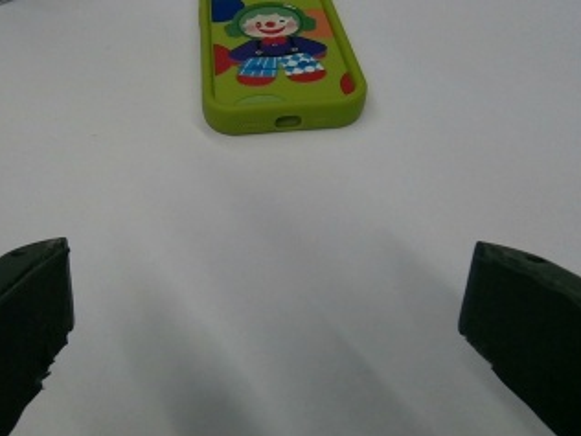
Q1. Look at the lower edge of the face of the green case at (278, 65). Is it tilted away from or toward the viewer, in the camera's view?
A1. Toward

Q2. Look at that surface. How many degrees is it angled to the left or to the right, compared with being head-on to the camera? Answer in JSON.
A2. {"direction": "right", "degrees": 2}

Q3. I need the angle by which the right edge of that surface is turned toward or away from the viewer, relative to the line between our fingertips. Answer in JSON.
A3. {"direction": "toward", "degrees": 4}

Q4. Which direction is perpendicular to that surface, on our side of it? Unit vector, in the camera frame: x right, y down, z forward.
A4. x=0.07, y=-0.58, z=-0.81

